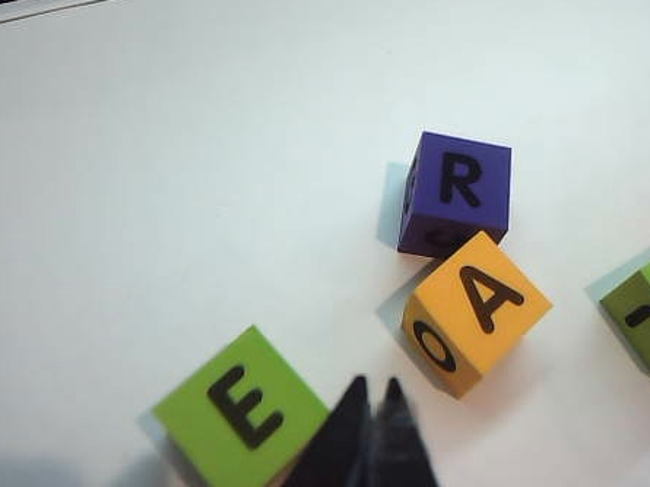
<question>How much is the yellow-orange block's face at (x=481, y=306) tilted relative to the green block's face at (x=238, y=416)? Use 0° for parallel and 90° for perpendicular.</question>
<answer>1 degree.</answer>
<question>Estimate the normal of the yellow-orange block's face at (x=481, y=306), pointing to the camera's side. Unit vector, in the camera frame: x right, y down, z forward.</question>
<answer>[0.06, -0.38, -0.92]</answer>
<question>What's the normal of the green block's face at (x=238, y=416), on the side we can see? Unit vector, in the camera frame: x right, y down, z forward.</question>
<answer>[0.05, -0.37, -0.93]</answer>
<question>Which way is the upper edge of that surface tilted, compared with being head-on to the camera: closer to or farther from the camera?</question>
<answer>Farther from the camera.</answer>
